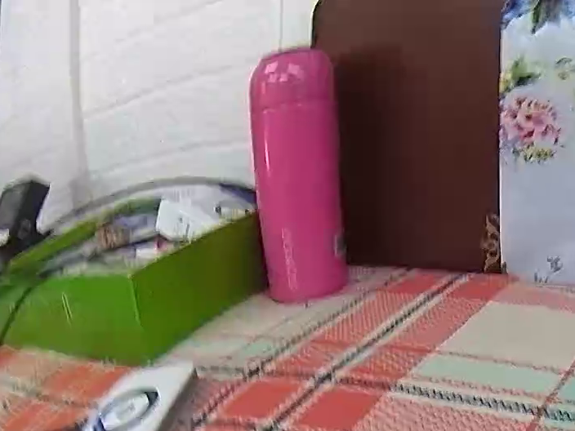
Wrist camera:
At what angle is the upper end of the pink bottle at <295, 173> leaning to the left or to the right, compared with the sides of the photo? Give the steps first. Ends: upper <288, 50>; lower <312, 298>
Result: left by 6 degrees
